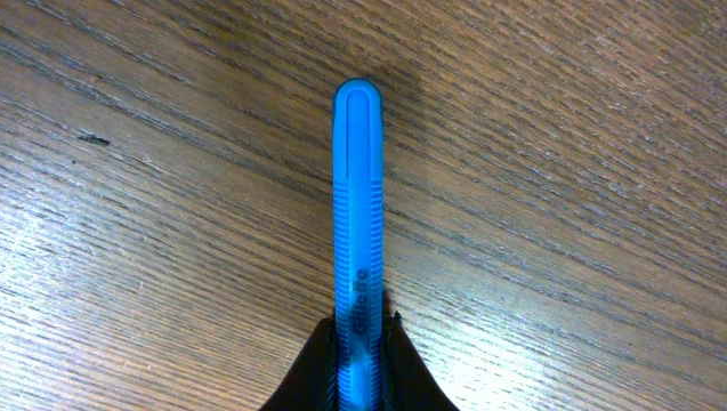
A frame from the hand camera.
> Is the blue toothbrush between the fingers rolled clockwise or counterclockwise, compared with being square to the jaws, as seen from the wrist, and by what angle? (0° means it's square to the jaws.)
CCW by 2 degrees
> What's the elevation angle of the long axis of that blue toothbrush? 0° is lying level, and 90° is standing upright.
6 degrees
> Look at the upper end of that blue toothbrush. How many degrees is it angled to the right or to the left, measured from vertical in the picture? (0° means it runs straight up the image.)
Left by 1 degree
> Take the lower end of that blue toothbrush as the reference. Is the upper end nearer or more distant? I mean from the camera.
Nearer
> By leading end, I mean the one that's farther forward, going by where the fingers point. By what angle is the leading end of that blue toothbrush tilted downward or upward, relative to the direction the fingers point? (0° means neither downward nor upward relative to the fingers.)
Up by 73 degrees
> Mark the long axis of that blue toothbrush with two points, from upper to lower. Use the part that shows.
x=355, y=79 and x=360, y=410
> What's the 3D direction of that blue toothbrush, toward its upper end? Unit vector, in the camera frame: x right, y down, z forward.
(-0.01, -0.99, -0.16)
